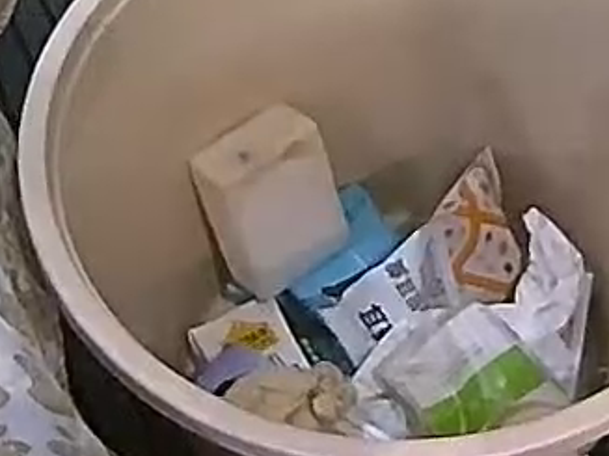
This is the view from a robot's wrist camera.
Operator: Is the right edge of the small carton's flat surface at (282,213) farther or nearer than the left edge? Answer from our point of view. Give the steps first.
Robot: Normal (right, down, forward): [0.56, 0.51, -0.65]
Result: Farther
